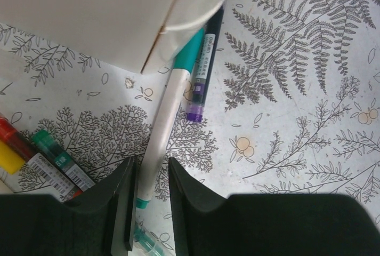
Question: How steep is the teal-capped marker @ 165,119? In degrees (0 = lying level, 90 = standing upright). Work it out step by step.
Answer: Ends: lower 137,207; upper 195,26
Axis, upper to lower (right, down, forward): (-0.31, 0.95, -0.03)
Up: (0.31, 0.03, -0.95)
Result: 2°.

